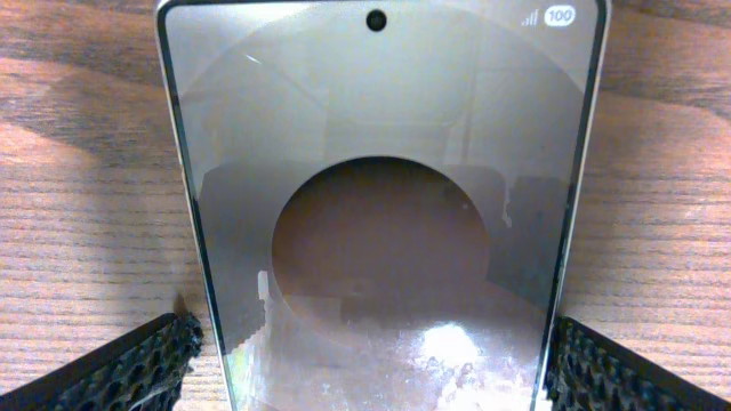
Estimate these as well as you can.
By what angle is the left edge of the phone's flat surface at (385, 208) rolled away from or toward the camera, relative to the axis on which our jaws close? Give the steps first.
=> Normal (right, down, forward): [-0.01, 0.35, -0.94]
Line between the fingertips: [1.00, 0.01, -0.01]
Result: 0°
